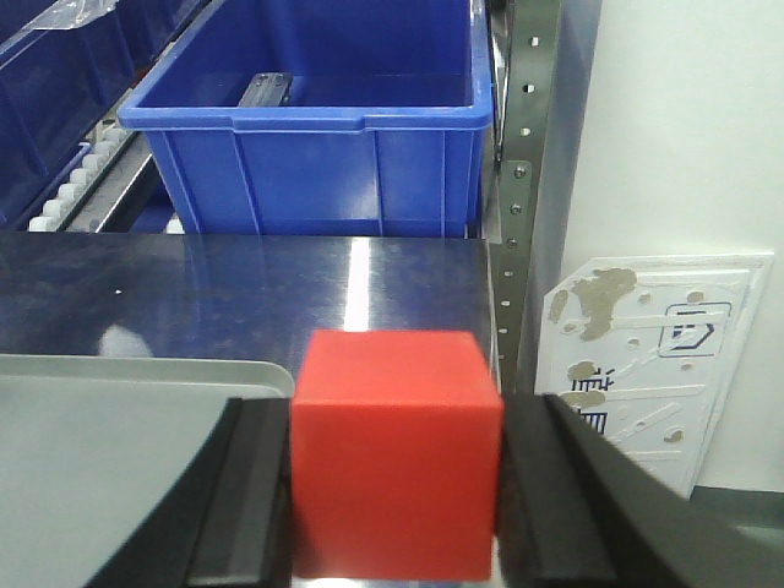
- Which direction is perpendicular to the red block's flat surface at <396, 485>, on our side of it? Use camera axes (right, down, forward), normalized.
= (0.07, 0.44, -0.90)
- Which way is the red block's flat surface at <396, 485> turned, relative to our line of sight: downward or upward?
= Down
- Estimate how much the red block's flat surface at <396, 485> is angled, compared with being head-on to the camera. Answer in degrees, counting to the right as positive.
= 6
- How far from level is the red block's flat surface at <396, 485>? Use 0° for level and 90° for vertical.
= 81 degrees
